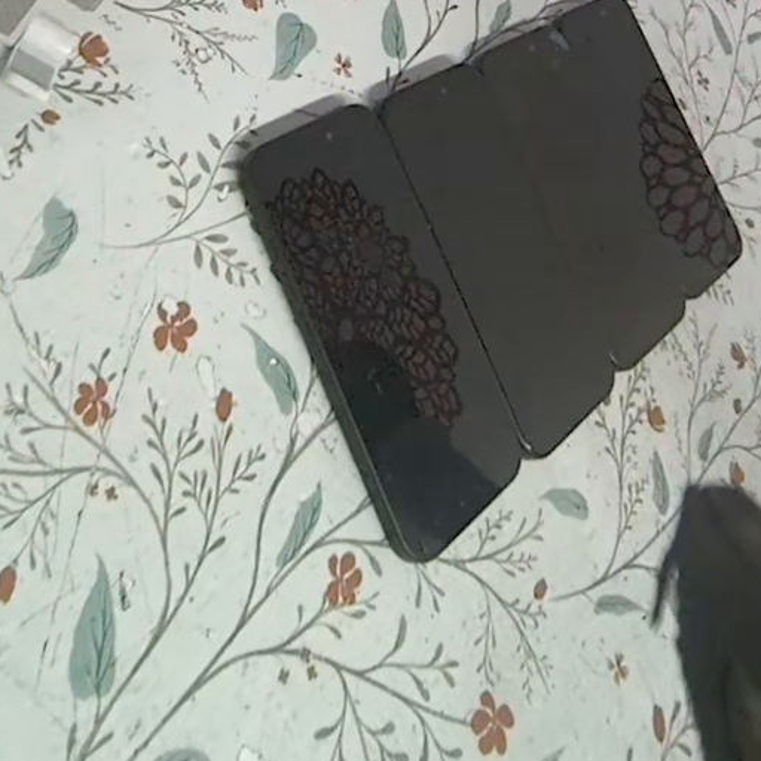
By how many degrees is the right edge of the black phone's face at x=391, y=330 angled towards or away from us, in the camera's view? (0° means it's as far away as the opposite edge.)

41° away from us

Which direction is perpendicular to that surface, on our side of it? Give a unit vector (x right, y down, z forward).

x=0.63, y=-0.15, z=-0.76

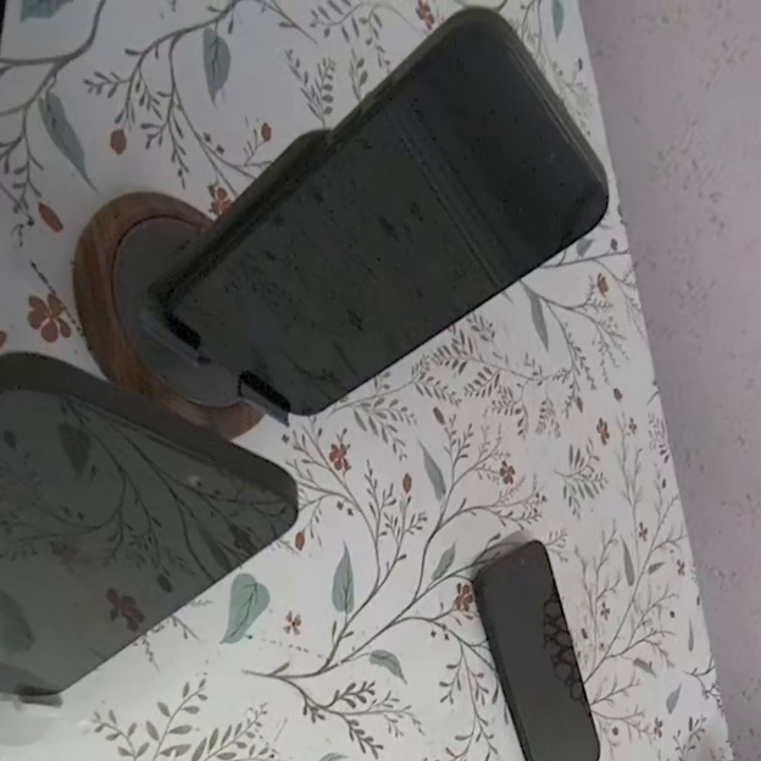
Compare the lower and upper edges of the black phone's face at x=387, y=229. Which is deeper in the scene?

the lower edge

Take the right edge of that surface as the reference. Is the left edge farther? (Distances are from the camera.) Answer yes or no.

yes

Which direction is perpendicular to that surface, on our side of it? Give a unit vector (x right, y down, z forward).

x=-0.15, y=0.72, z=-0.67

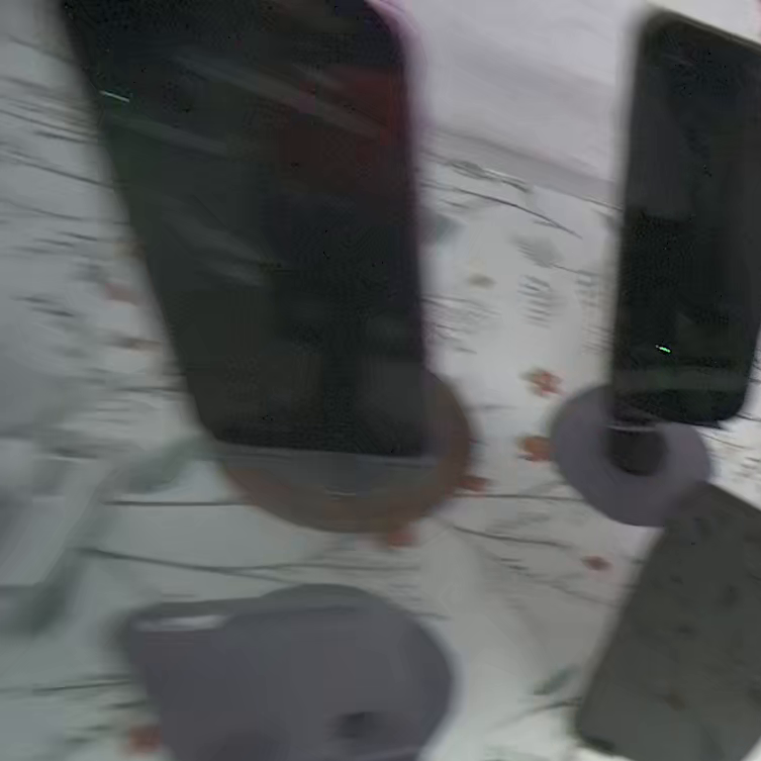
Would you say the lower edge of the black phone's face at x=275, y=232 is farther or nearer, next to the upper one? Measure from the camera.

farther

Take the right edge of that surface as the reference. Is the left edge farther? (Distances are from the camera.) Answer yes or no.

yes

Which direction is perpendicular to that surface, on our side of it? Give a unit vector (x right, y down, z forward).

x=-0.09, y=0.62, z=-0.78

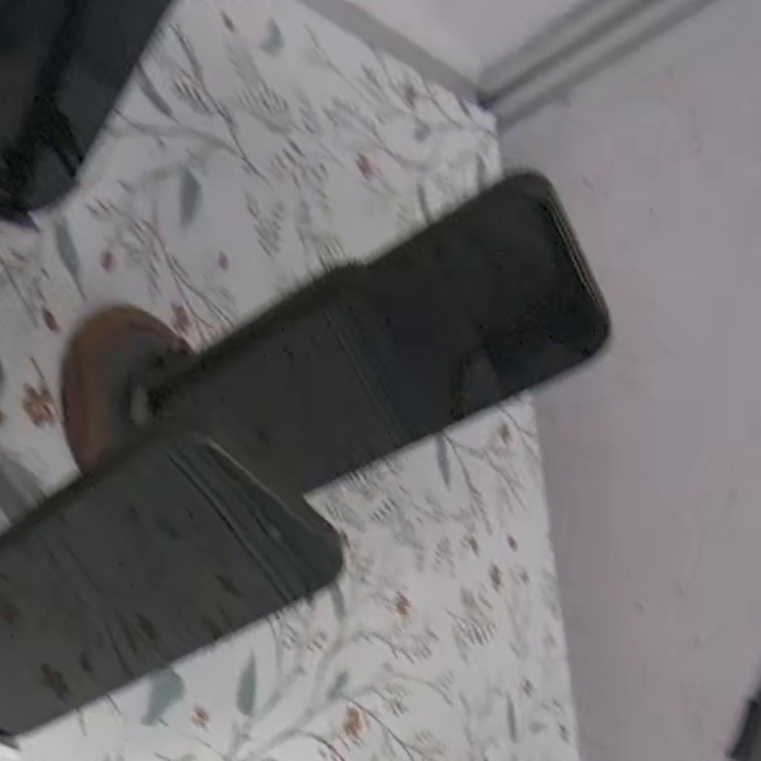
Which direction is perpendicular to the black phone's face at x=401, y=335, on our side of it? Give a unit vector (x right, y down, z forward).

x=-0.07, y=0.61, z=-0.79

